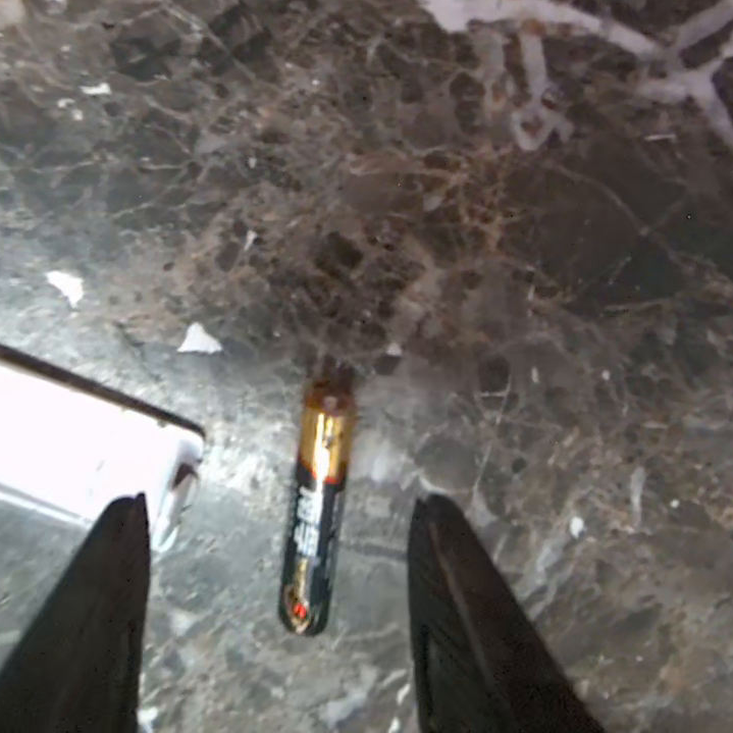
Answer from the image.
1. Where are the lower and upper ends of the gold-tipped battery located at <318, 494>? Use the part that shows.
<301, 634> and <333, 370>
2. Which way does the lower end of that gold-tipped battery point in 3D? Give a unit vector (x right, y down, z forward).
[-0.14, 0.92, 0.38]
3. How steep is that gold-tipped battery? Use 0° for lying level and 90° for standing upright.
0 deg
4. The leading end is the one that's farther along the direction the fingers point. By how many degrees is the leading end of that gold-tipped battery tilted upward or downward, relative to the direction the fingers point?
up by 70 deg
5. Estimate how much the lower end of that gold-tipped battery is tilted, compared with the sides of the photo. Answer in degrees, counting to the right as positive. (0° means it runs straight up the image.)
-7
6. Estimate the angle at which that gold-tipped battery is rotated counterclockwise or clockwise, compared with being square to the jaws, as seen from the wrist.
CW by 7 deg
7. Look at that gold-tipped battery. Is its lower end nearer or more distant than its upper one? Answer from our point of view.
more distant
